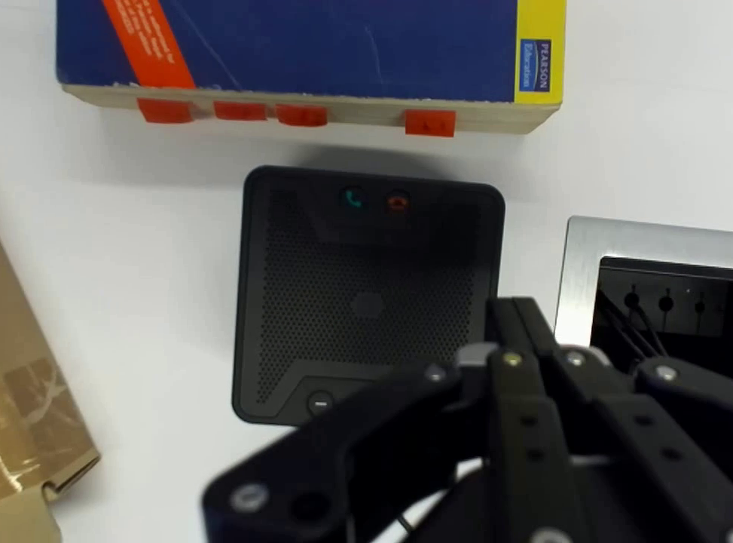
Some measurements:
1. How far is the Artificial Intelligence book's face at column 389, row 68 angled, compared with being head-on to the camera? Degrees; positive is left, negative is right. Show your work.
Normal (right, down, forward): (-0.04, 0.06, -1.00)
Result: 0
